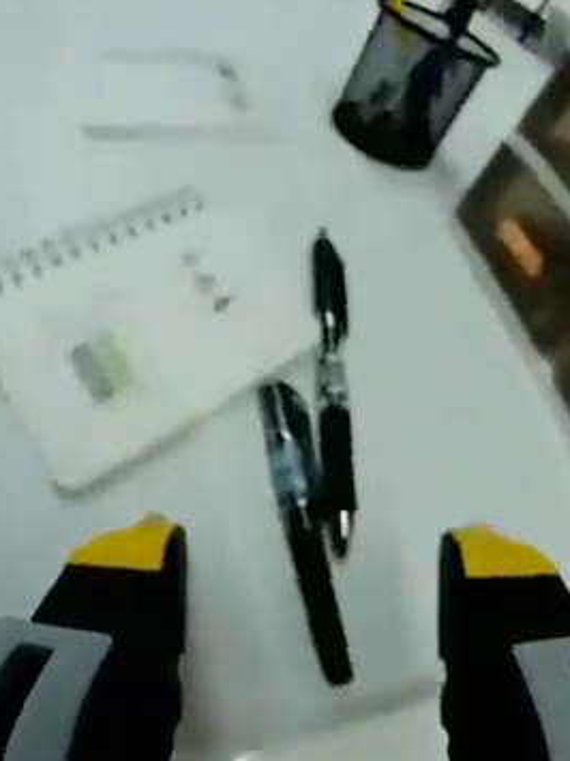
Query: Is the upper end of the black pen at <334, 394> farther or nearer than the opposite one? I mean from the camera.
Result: Farther.
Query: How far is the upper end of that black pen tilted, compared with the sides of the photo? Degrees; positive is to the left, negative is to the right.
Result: 2
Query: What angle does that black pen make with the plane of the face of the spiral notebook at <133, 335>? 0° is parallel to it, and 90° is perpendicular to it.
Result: 2 degrees.
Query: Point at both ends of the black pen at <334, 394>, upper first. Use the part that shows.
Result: <328, 232> and <340, 556>
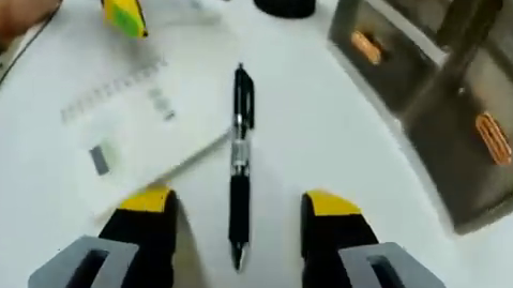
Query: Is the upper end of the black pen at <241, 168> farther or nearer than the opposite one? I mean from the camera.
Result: Farther.
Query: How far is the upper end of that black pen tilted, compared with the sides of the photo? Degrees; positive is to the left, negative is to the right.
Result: -2
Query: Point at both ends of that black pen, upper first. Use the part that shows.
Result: <244, 64> and <237, 270>
